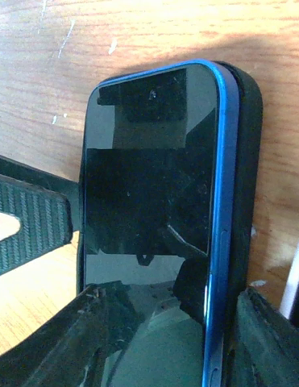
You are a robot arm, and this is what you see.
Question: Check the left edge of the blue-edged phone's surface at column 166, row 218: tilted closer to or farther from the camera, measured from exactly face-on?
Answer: Farther

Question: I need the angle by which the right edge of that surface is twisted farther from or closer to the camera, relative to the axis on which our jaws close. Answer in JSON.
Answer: {"direction": "closer", "degrees": 42}

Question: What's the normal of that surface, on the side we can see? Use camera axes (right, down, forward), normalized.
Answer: [-0.73, 0.02, -0.68]

